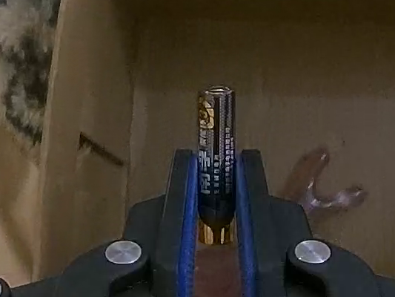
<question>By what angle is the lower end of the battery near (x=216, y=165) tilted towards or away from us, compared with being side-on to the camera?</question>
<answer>Away by 6°.</answer>
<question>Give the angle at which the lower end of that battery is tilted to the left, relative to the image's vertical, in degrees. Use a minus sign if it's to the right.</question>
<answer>0</answer>
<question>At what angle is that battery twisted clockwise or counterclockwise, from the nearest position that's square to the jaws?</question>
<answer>0°.</answer>
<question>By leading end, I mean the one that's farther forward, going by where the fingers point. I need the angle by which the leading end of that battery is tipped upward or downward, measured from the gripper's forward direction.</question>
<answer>Up by 65°.</answer>
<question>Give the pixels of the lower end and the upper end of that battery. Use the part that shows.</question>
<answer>(x=216, y=244) and (x=216, y=86)</answer>
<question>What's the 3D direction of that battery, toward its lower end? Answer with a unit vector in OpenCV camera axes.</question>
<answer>[0.00, 1.00, 0.07]</answer>
